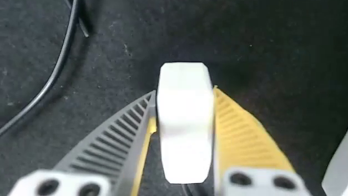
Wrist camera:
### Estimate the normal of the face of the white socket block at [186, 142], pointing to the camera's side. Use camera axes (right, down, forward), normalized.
x=-0.02, y=0.51, z=-0.86

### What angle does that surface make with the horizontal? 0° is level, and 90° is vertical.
6 deg.

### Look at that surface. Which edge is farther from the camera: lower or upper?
Lower.

